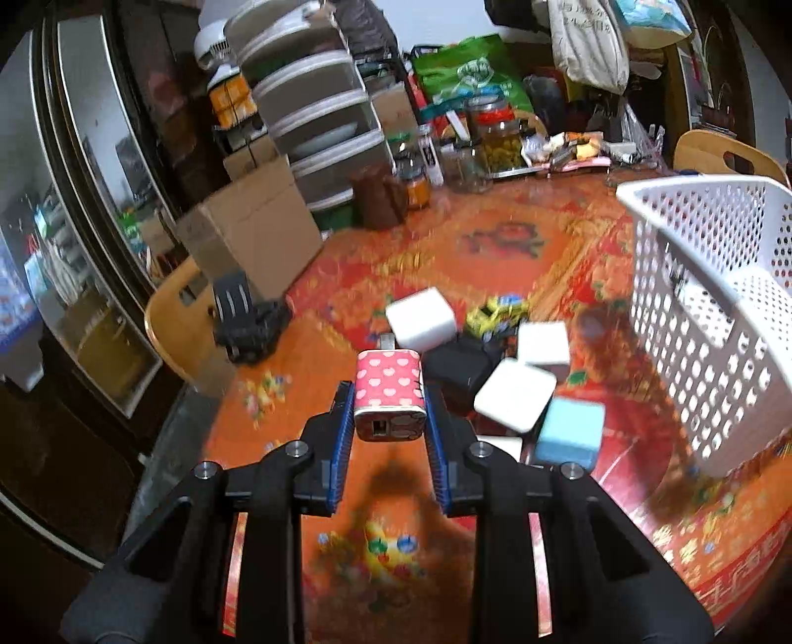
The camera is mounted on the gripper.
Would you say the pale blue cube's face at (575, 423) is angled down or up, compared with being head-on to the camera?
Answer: Up.
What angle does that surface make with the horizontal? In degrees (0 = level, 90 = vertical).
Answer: 3 degrees.
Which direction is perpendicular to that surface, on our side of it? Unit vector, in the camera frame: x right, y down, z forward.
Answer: x=-0.33, y=-0.69, z=-0.65
